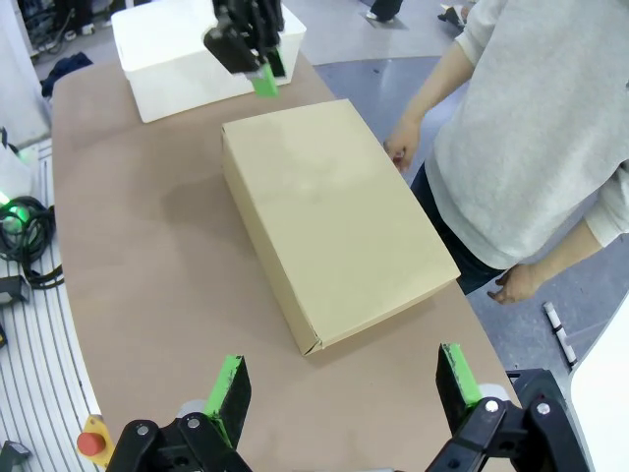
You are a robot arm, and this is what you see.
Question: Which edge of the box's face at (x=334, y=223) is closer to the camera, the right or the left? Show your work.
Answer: Normal (right, down, forward): x=0.16, y=-0.45, z=-0.88
Result: Left

